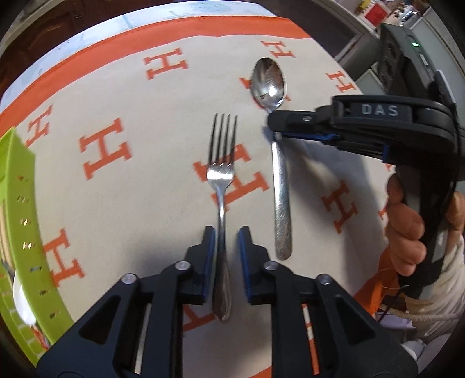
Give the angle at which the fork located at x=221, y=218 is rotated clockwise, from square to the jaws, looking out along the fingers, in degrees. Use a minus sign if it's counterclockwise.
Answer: -1
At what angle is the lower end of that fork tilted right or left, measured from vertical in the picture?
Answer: 0°
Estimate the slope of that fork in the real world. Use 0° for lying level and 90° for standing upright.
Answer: 1°
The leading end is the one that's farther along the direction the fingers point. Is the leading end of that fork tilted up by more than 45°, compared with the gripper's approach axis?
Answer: Yep
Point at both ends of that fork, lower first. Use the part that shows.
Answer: x=222, y=321 and x=222, y=113
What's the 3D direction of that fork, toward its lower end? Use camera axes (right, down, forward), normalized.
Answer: [0.01, 0.97, -0.24]
